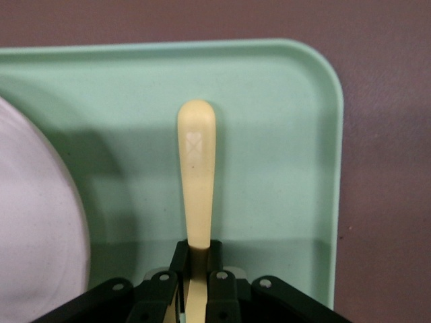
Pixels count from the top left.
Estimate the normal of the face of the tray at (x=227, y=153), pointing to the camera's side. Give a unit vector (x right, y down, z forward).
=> (-0.08, 0.11, -0.99)
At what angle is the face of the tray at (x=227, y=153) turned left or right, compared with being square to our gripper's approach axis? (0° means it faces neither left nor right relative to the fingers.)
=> 5° left
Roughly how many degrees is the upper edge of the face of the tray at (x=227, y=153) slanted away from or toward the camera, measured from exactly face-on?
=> 5° toward the camera
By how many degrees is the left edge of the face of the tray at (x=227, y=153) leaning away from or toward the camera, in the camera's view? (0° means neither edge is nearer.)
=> 2° away from the camera
